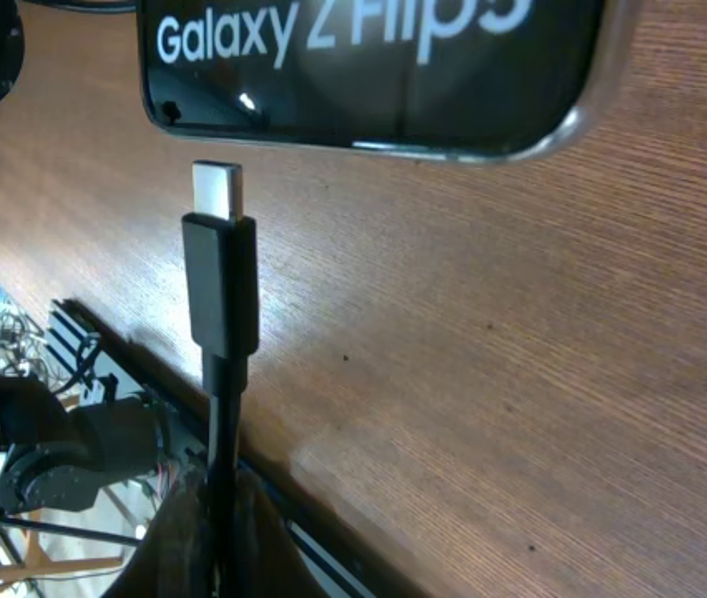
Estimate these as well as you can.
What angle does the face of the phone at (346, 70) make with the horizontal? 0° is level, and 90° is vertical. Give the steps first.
Normal (right, down, forward): x=-0.58, y=0.23, z=-0.78
Up: x=-0.52, y=0.03, z=-0.85
Result: 13 degrees
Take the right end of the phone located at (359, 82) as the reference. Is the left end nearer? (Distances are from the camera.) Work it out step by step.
Ends: left (139, 72); right (617, 95)
Axis, right to left (right, down, forward): x=-0.80, y=-0.31, z=0.51
Result: no
